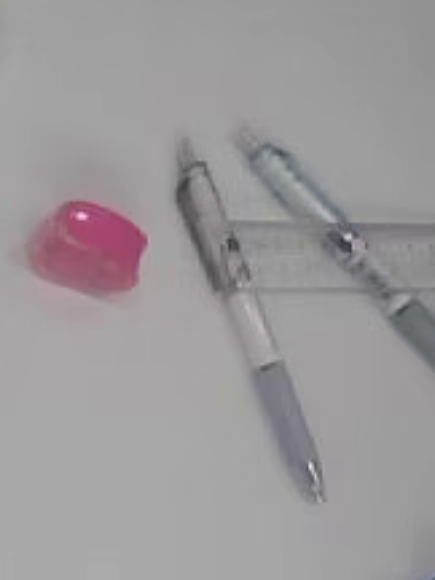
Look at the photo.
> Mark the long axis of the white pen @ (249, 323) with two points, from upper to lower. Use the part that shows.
(175, 143) and (322, 501)
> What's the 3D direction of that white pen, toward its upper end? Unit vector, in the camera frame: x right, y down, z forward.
(-0.38, -0.91, 0.16)
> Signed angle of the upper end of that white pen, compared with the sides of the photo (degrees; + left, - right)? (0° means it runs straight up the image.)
22
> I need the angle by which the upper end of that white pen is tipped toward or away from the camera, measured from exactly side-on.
Away by 8°.
